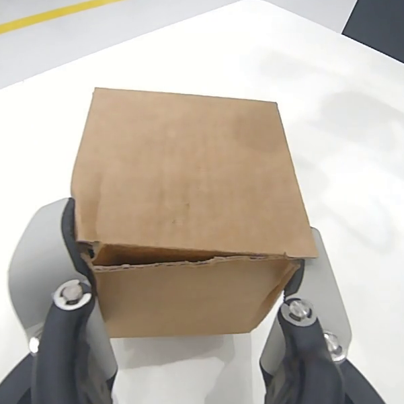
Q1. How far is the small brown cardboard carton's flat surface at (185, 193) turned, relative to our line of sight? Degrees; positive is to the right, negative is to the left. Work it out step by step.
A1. Normal (right, down, forward): x=0.12, y=-0.60, z=-0.79
Result: 6

